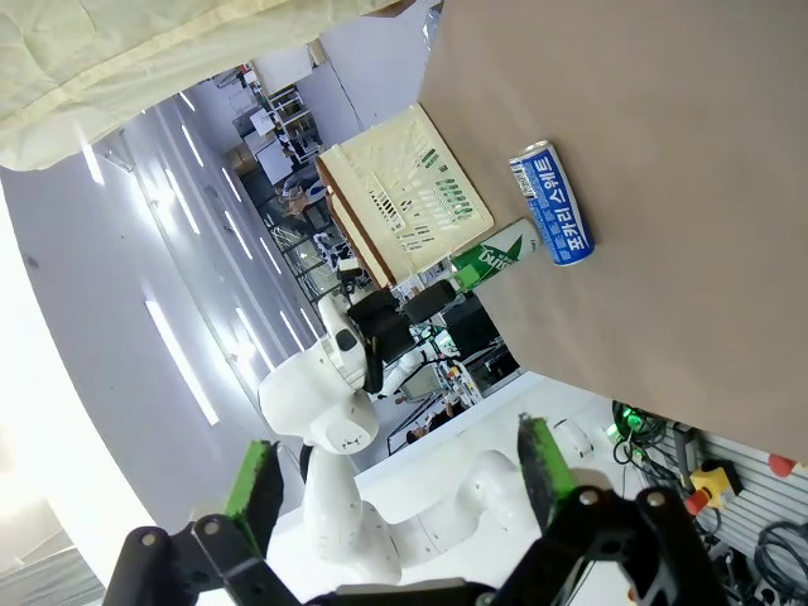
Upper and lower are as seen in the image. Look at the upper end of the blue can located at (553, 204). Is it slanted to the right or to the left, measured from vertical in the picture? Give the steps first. Ends: upper (528, 146); lower (576, 262)
Result: left
